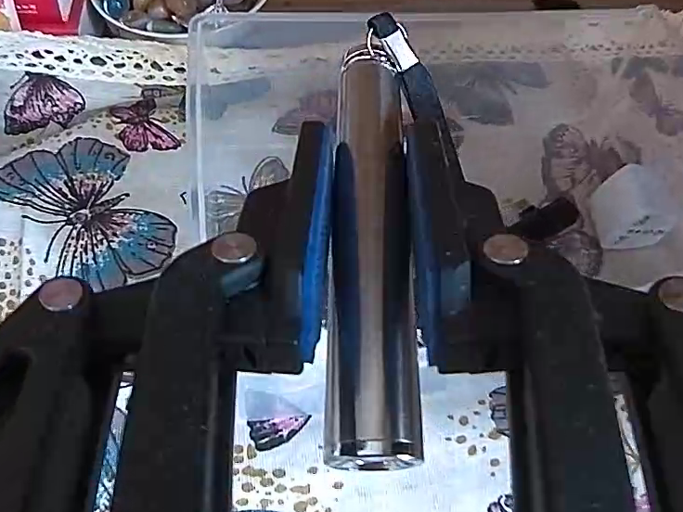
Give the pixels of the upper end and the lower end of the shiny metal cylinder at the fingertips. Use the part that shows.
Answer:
(372, 47) and (369, 469)
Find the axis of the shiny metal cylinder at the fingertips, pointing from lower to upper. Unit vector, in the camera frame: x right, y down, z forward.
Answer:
[0.04, -0.90, 0.44]
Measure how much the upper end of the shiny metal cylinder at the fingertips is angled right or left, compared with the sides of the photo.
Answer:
right by 1°
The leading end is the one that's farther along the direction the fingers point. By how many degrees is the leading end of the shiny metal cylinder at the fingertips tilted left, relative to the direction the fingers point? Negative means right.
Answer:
-1
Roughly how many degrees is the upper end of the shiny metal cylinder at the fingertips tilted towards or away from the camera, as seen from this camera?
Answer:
away by 30°
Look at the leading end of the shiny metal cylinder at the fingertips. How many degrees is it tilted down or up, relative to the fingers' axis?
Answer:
up by 22°
